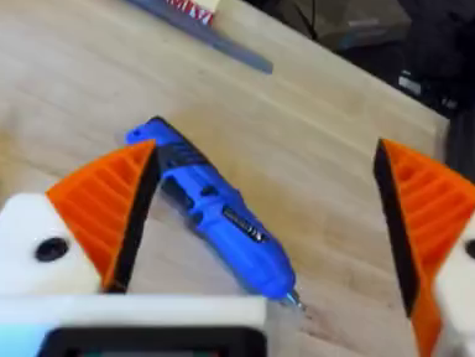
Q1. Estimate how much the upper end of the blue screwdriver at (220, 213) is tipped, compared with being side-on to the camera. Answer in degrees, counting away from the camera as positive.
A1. 2

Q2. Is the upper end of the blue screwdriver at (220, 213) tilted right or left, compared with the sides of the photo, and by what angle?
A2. Left by 38 degrees

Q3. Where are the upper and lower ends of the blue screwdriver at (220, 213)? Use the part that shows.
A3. (145, 119) and (298, 313)

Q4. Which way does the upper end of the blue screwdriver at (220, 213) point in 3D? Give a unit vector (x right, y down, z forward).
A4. (-0.63, -0.78, 0.06)

